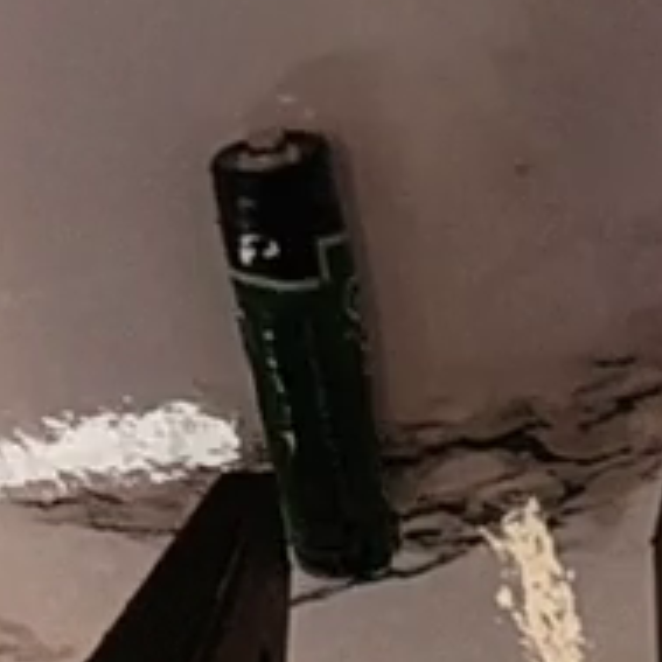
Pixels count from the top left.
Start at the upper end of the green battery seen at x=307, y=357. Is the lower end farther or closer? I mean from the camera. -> Farther
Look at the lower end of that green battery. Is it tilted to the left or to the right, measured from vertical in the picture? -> Right
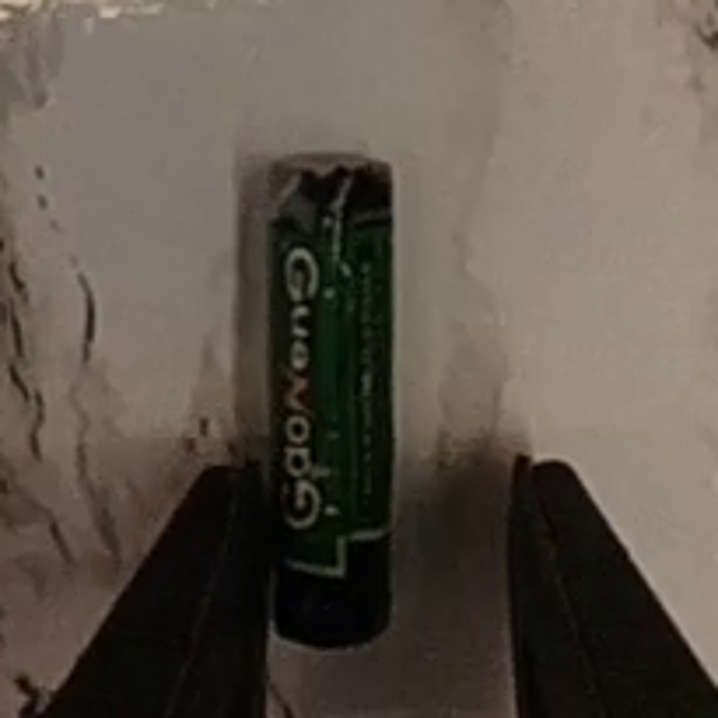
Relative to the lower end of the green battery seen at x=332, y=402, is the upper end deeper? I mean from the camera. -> No
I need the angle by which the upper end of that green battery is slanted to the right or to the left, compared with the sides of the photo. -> 1 degree left
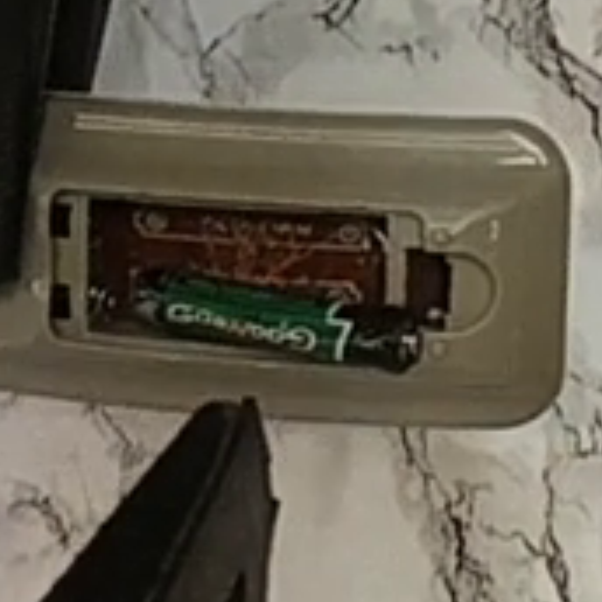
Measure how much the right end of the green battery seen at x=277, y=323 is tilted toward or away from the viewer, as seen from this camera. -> 7 degrees toward
